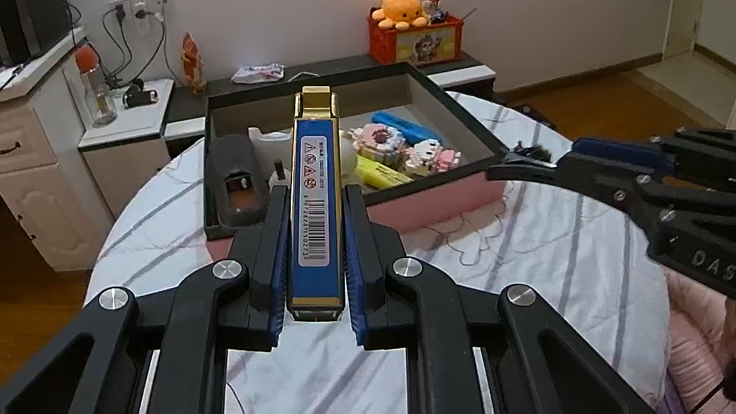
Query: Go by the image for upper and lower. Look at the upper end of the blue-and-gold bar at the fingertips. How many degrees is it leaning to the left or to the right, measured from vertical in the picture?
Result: 0 degrees
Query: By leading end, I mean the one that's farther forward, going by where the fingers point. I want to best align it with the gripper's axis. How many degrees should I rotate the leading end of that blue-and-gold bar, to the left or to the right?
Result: turn it left by 1 degree
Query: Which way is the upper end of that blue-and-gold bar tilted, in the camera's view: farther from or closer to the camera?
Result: farther
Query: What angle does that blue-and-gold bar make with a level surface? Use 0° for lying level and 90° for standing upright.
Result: 19 degrees
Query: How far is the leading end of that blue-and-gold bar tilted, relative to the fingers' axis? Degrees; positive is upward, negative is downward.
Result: 32
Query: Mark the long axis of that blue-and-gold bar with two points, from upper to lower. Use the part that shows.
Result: (316, 84) and (316, 322)
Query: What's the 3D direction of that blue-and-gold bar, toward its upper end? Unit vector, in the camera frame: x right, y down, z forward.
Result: [-0.08, -0.90, 0.44]
